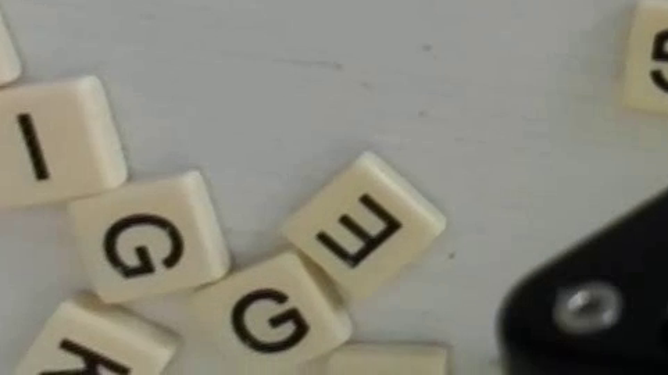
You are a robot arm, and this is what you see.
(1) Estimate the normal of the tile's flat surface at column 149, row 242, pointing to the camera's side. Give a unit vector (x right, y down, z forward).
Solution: x=-0.34, y=0.44, z=-0.83
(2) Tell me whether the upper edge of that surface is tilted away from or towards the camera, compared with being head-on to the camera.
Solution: Towards.
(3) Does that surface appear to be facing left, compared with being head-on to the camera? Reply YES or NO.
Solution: YES
